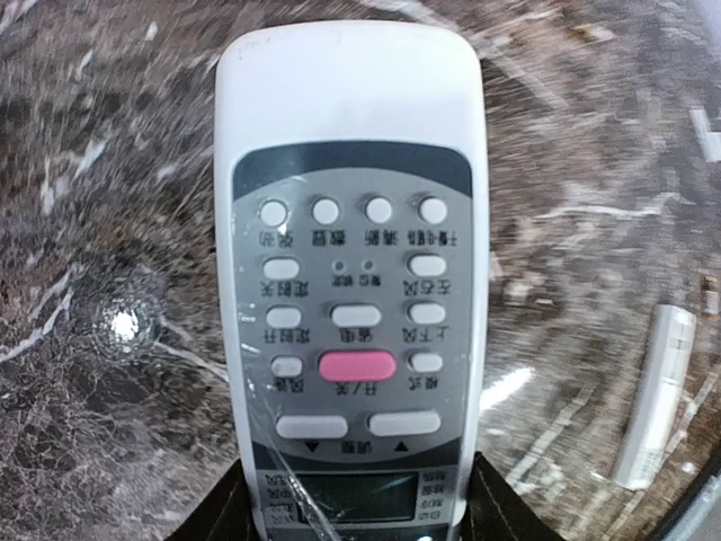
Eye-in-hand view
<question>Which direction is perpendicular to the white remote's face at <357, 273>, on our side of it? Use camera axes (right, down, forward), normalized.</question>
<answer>(0.01, 0.12, -0.99)</answer>
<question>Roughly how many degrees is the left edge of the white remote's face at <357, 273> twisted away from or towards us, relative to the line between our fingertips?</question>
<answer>0°</answer>
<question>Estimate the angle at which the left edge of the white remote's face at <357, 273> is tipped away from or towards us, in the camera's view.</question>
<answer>0°</answer>
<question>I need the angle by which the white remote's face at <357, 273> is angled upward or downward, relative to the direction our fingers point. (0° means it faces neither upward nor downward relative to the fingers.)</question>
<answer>upward by 17°</answer>
